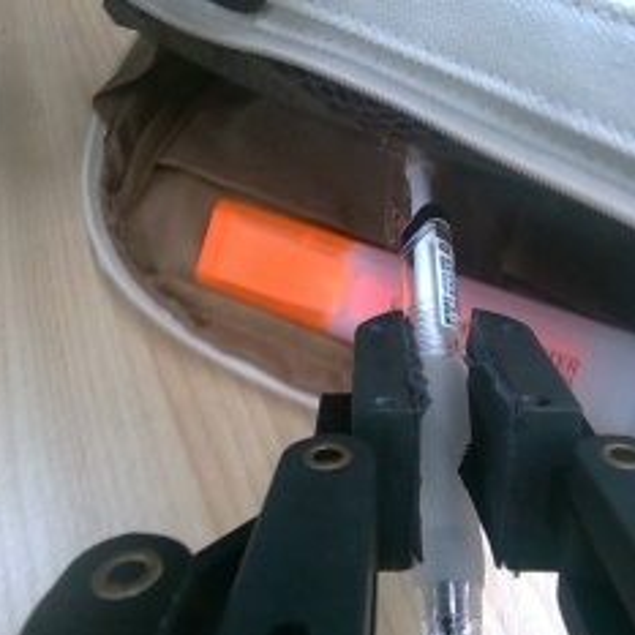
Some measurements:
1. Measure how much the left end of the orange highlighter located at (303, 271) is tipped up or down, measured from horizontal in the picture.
Up by 20°
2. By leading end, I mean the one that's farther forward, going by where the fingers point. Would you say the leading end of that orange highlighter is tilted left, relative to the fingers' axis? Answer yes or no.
Yes
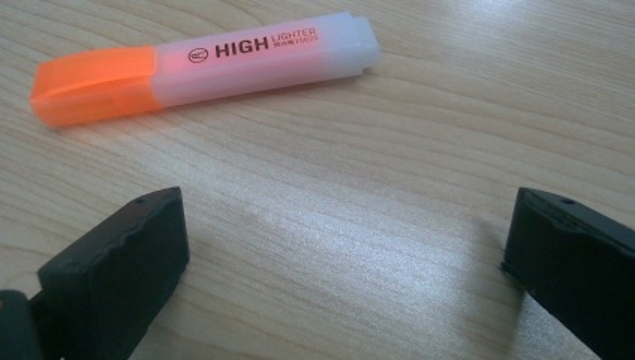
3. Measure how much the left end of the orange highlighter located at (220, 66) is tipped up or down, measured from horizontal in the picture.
Down by 10°
